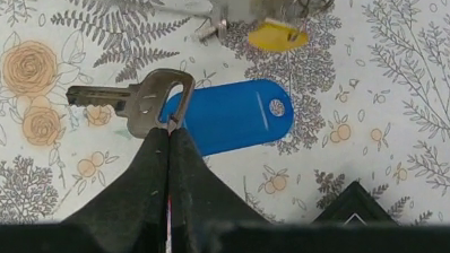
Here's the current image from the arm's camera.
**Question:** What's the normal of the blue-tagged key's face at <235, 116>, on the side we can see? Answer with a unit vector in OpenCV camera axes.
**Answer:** [0.46, -0.08, -0.88]

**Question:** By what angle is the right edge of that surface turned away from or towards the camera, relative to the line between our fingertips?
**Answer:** 22 degrees away.

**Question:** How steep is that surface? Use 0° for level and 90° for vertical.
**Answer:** 18 degrees.

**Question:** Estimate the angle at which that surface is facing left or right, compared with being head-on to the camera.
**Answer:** 29 degrees right.

